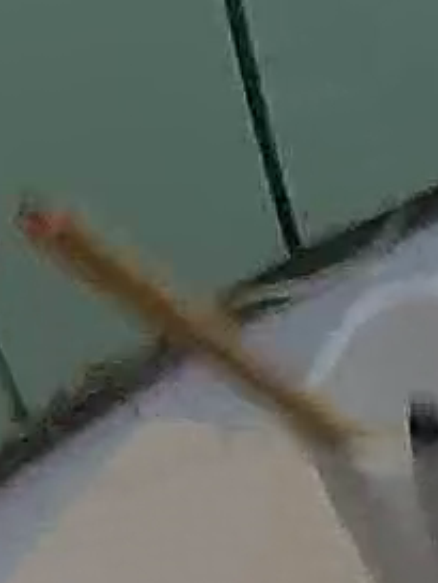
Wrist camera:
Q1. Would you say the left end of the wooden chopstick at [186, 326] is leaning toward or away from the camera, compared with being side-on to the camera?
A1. Toward the camera

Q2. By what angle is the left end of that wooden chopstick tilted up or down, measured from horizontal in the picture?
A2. Up by 36°

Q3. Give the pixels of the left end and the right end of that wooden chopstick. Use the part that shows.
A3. [22, 203] and [357, 445]

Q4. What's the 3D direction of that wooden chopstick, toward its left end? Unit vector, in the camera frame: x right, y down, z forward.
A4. x=-0.72, y=-0.52, z=-0.46

